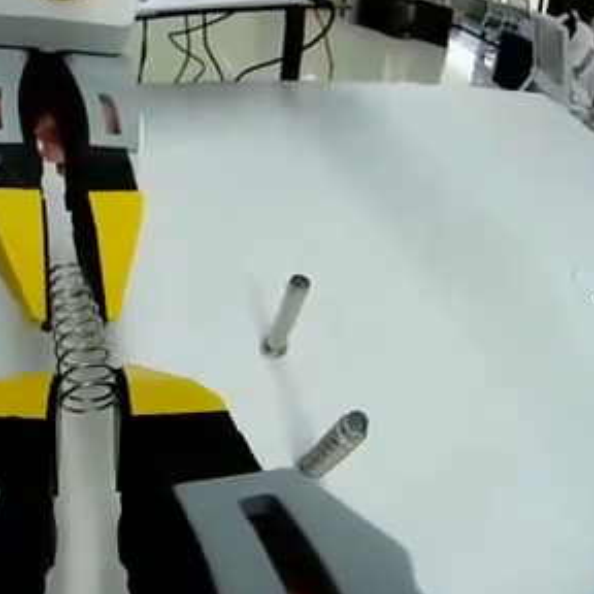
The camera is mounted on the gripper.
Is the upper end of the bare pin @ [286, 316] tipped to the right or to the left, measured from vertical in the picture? right
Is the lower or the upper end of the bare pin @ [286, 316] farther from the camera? lower
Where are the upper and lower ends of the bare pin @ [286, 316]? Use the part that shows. [302, 274] and [267, 357]
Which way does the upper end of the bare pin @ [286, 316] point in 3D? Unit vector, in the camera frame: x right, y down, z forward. x=0.26, y=-0.64, z=-0.72
